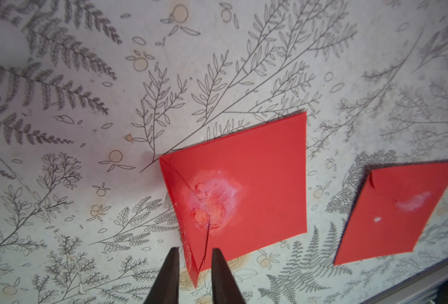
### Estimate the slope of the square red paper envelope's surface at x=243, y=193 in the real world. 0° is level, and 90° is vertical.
1°

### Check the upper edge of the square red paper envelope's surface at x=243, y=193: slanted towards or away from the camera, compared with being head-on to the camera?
towards

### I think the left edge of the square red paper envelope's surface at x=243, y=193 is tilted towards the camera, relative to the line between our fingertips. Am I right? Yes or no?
yes

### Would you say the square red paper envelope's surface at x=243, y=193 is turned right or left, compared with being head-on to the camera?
right

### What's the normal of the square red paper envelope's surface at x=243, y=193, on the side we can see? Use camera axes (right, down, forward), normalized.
x=0.31, y=0.30, z=-0.90

